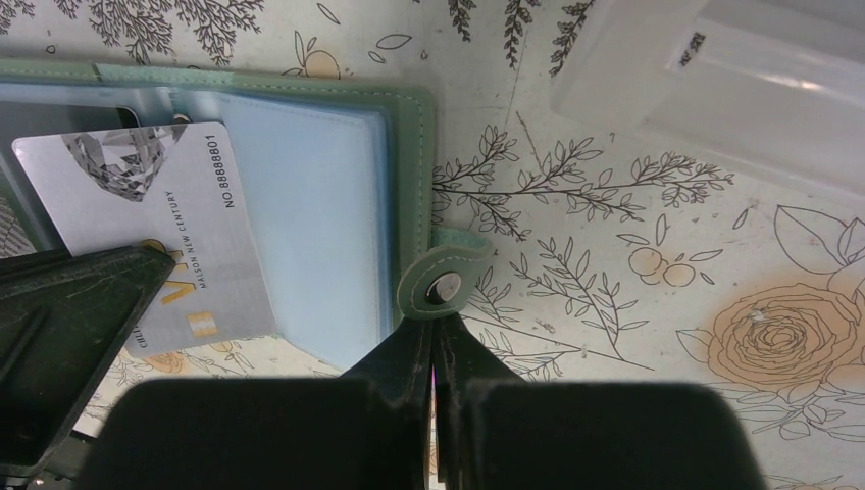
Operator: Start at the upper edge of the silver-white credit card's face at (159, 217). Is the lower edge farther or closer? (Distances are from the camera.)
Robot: farther
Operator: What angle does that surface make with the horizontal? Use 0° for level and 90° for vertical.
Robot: 28 degrees
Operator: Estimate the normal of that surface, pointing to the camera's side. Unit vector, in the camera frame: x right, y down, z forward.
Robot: x=0.24, y=0.53, z=-0.81
